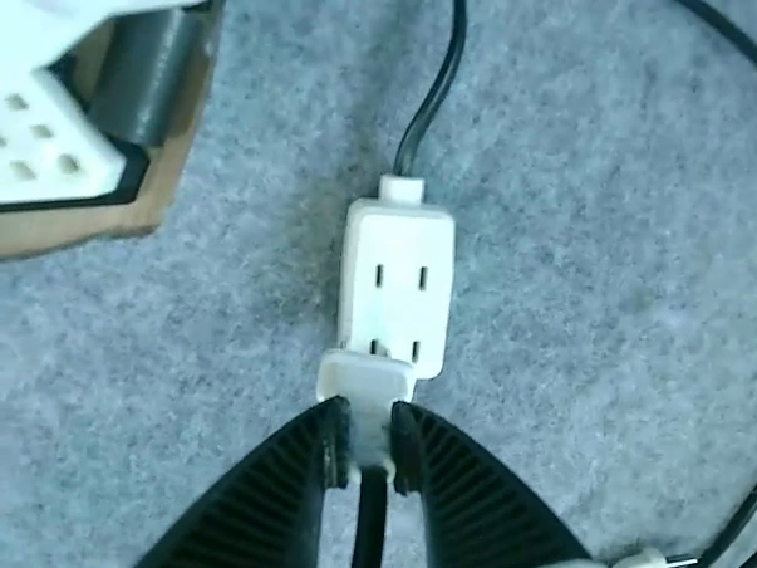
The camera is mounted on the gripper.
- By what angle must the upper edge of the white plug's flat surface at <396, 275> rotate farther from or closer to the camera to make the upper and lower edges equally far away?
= turn it 9° farther from the camera
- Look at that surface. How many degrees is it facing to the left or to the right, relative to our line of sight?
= 5° right
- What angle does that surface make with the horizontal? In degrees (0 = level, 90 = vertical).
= 8°
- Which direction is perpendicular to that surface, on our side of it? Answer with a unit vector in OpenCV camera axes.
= (0.06, 0.17, -0.98)
